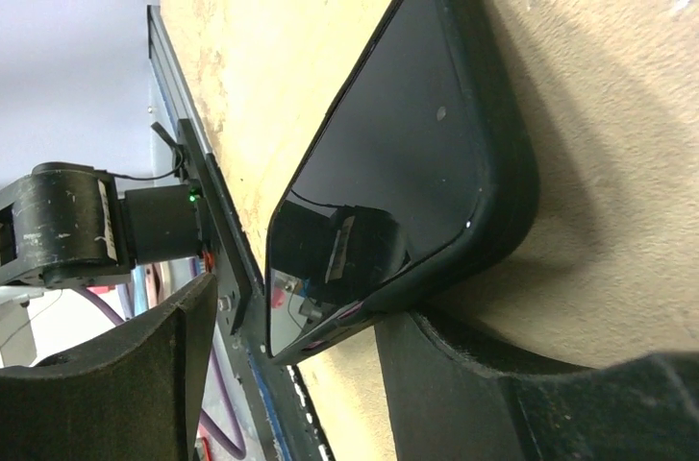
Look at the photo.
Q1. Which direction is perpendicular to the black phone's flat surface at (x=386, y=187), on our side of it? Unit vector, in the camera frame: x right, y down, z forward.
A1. [-0.88, -0.03, -0.48]

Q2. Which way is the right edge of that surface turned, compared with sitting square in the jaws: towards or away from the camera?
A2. Towards.

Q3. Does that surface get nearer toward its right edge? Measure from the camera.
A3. Yep.

